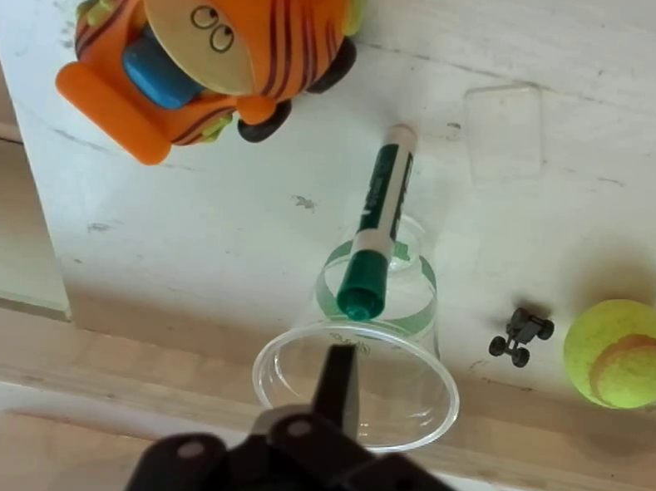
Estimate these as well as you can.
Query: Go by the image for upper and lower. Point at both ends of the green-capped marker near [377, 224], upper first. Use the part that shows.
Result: [401, 124] and [354, 320]
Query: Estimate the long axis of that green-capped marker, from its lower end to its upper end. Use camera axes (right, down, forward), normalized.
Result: [0.21, -0.66, 0.72]
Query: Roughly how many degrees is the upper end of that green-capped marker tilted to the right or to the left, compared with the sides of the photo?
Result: 13° to the right.
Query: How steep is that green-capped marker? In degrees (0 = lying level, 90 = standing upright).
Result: 89°.
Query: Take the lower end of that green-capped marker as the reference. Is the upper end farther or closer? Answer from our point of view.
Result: Farther.
